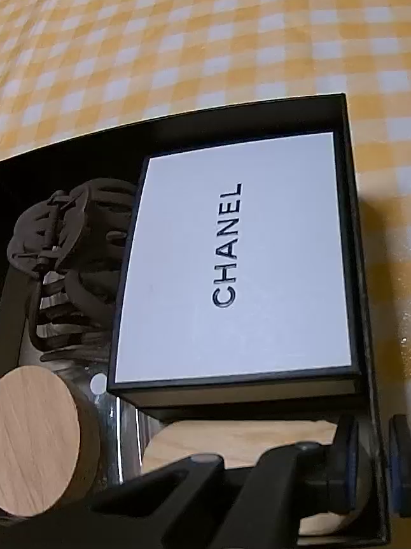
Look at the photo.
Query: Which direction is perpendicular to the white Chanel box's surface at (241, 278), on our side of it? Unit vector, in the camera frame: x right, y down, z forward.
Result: (-0.32, -0.46, -0.83)
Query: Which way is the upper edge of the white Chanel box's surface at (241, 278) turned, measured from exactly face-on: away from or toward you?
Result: Away.
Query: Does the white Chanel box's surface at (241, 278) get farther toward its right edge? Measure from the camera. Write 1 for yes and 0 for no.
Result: 0
